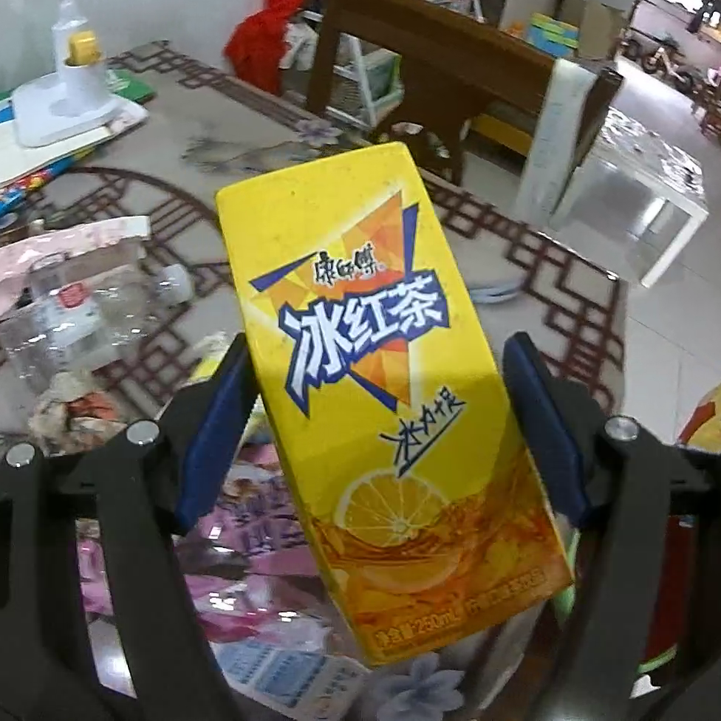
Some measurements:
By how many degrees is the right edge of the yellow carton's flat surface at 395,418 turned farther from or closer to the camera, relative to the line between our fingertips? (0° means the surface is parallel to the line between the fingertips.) Farther by 4 deg
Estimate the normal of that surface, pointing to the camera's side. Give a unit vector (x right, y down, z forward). [0.04, -0.11, -0.99]
